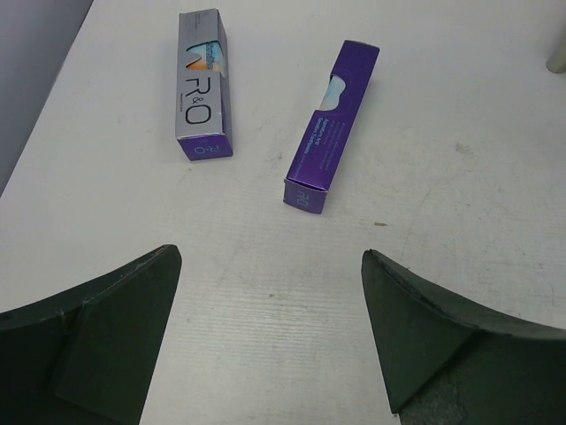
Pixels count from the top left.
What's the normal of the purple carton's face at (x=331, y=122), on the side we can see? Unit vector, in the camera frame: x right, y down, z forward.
(-0.01, -0.42, -0.91)
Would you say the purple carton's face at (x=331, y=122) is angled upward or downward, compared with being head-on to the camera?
up
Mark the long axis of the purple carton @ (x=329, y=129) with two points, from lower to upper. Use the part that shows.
(x=297, y=207) and (x=365, y=42)
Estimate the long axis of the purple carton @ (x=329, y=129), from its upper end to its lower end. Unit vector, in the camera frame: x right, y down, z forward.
(-0.36, 0.85, -0.38)
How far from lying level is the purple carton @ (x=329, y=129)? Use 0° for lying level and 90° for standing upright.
0 deg
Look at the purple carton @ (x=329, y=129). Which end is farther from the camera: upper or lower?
upper
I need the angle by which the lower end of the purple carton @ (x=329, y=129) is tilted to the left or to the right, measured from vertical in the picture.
22 deg left
